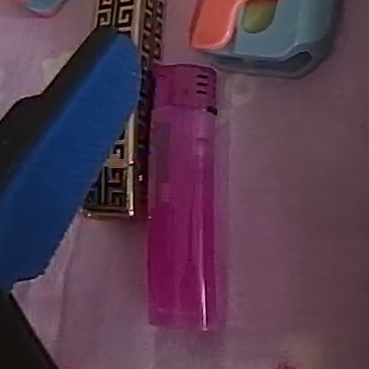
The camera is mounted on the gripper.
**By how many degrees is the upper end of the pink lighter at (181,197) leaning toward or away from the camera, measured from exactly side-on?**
7 deg away from the camera

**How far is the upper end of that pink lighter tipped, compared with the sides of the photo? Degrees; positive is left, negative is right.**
-2

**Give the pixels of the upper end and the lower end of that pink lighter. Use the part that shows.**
(189,64) and (181,328)

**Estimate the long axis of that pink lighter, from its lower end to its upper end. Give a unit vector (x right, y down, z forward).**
(0.07, -0.99, 0.13)

